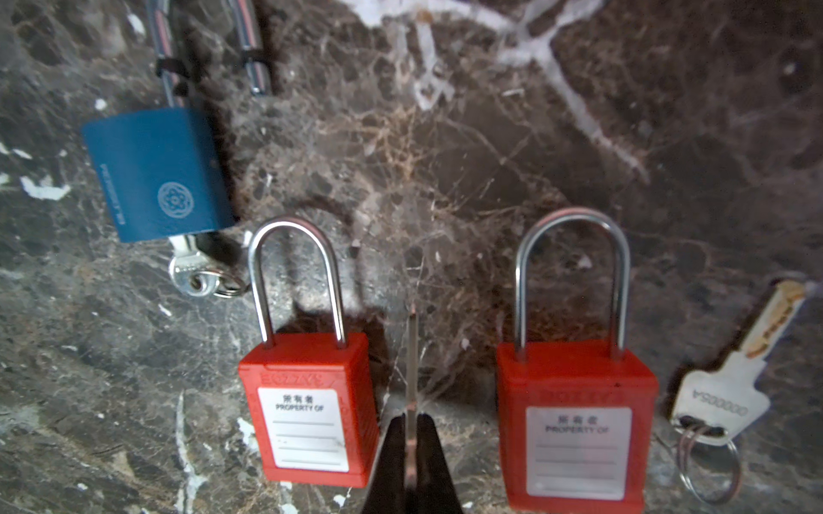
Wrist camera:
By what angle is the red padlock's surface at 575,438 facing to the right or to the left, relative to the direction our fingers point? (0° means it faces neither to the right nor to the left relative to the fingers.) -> 10 degrees left.
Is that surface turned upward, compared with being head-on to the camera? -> No.
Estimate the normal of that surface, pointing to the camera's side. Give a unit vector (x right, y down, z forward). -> x=-0.14, y=0.24, z=-0.96
